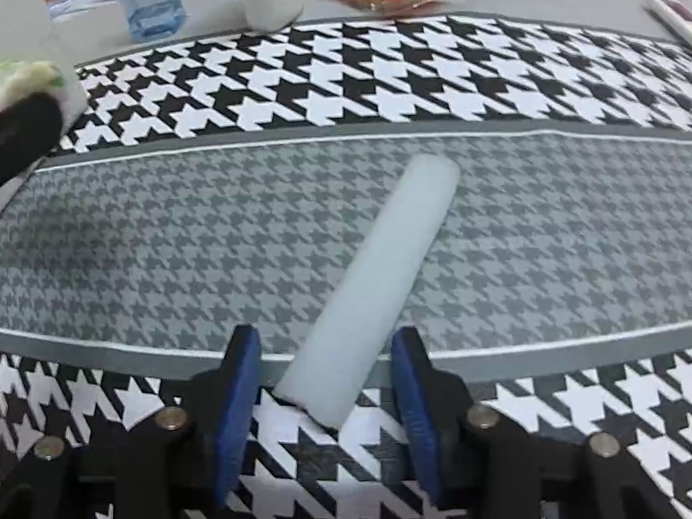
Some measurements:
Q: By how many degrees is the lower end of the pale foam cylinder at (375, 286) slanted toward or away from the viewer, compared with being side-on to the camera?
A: Toward by 29 degrees.
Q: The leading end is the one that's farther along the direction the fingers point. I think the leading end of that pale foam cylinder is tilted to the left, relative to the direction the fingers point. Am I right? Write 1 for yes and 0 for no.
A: 0
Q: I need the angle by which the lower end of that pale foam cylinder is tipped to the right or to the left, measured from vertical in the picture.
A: Left by 28 degrees.
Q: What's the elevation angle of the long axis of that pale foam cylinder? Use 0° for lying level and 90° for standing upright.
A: 1 degree.
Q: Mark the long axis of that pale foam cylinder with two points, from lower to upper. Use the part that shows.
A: (304, 415) and (440, 155)
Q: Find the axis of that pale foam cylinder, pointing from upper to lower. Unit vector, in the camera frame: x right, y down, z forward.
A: [-0.45, 0.77, -0.44]
